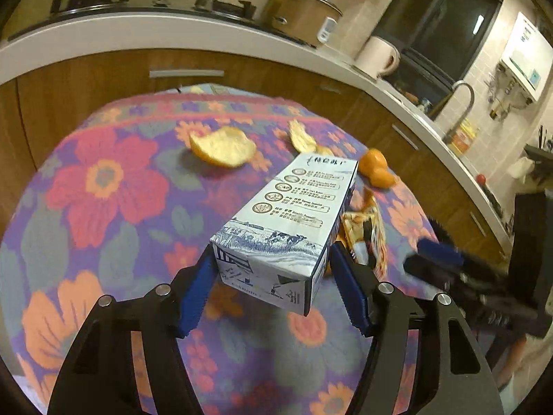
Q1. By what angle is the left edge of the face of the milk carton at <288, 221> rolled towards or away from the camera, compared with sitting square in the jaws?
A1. 2° away from the camera

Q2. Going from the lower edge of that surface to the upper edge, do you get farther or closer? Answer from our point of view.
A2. farther

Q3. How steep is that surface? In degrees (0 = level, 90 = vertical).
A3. 28°

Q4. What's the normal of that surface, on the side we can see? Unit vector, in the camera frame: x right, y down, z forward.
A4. (-0.02, -0.81, -0.59)

